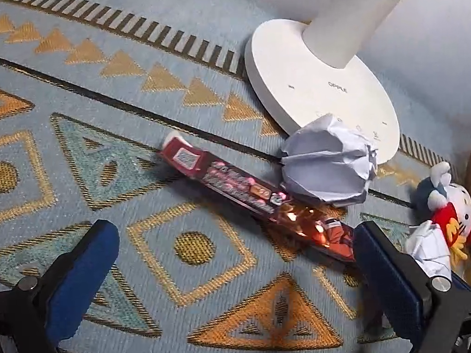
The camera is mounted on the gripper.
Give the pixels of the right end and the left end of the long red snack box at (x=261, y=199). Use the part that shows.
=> (x=359, y=252) and (x=164, y=142)
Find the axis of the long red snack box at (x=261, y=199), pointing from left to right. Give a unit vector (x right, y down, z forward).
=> x=0.84, y=0.49, z=0.22
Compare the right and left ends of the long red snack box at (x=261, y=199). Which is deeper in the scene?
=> Right
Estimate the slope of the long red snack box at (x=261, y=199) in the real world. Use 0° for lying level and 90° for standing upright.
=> 3°
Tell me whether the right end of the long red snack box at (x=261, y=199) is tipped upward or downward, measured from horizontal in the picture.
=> Down
